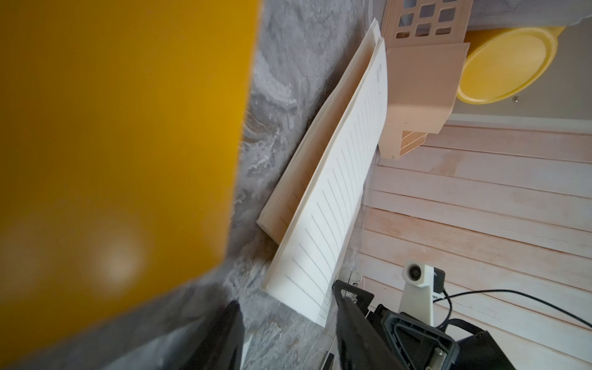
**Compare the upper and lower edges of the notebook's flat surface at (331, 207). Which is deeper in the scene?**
the lower edge

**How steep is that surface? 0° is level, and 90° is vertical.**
4 deg

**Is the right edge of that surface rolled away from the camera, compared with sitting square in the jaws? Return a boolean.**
true

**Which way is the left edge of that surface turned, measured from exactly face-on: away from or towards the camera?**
towards the camera

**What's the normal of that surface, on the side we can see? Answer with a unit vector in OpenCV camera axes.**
x=0.84, y=0.19, z=-0.50

